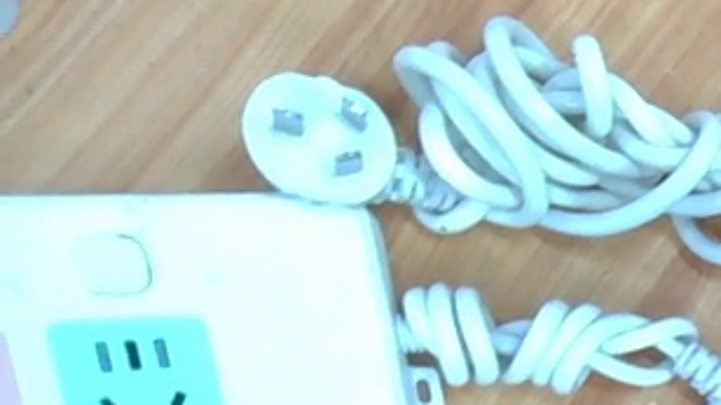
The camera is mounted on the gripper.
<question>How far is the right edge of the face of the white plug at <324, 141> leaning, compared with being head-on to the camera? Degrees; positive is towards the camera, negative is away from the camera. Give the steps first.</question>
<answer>Normal (right, down, forward): (0.04, -0.15, -0.99)
Result: -1</answer>
